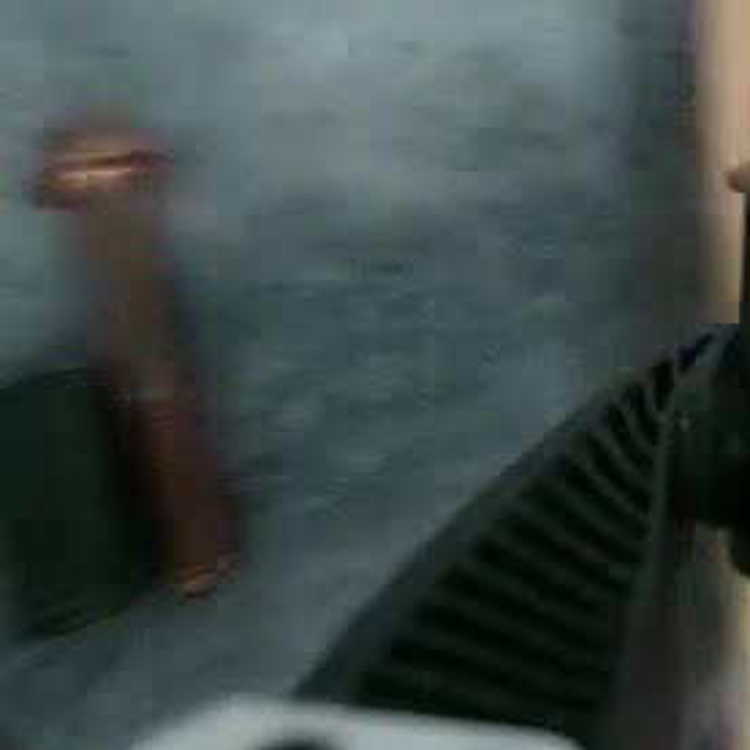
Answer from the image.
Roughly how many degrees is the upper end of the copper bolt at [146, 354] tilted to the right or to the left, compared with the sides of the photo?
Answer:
14 degrees left
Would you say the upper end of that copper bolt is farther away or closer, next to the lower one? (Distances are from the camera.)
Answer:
farther away
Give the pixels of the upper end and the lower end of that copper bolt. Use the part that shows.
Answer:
[90, 121] and [204, 590]
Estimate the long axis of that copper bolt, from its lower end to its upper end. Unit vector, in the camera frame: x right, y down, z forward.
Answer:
[-0.29, -0.92, 0.26]
